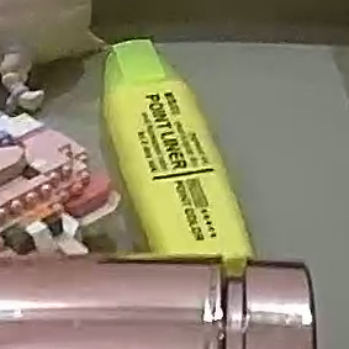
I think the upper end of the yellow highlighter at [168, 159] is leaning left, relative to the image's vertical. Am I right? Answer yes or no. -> Yes.
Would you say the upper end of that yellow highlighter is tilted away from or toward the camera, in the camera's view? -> Away from the camera.
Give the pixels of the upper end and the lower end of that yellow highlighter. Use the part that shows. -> [119, 43] and [214, 277]
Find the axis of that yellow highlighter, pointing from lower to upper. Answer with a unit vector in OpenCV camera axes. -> [-0.23, -0.61, 0.76]
